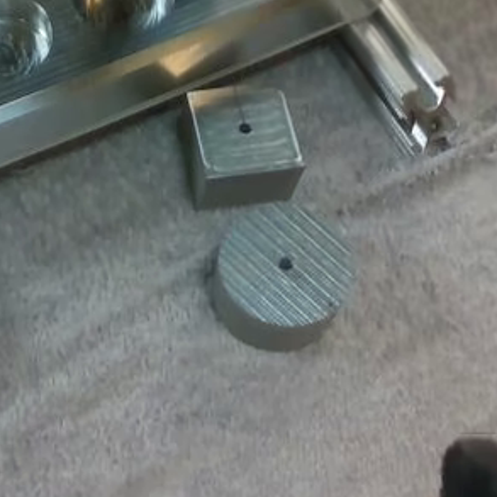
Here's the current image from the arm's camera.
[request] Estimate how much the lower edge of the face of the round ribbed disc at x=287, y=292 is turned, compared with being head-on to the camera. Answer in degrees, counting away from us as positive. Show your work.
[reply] Normal (right, down, forward): (0.13, -0.39, -0.91)
Result: -21
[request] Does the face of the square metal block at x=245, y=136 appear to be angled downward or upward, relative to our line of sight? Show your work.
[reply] Normal (right, down, forward): (0.13, -0.41, -0.90)
Result: Up.
